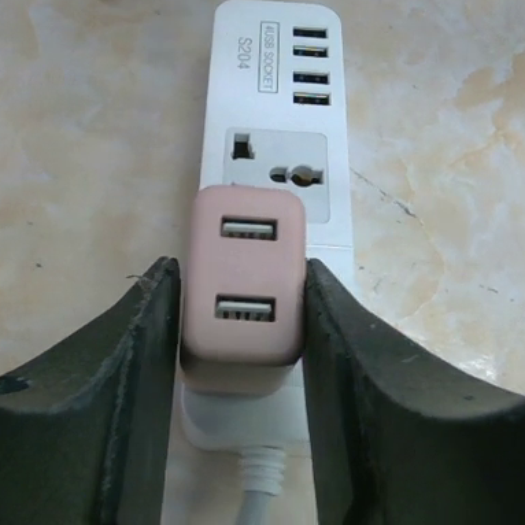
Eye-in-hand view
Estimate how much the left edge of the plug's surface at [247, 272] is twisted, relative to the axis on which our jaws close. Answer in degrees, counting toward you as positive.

3

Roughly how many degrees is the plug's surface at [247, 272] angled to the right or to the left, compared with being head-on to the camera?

right by 5 deg

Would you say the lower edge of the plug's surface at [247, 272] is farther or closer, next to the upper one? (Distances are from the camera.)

closer

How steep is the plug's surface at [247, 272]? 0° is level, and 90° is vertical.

4 deg

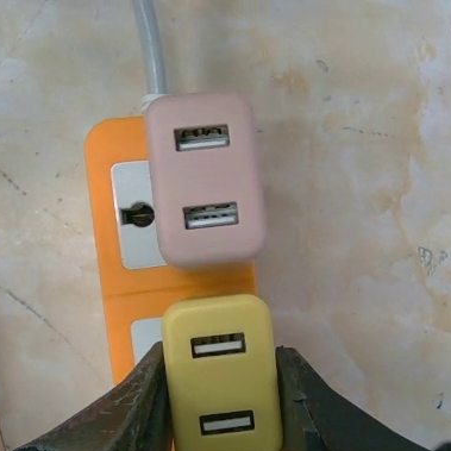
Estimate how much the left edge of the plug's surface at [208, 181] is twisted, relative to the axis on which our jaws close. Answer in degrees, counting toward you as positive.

2

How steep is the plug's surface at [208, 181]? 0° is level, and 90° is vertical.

2 deg

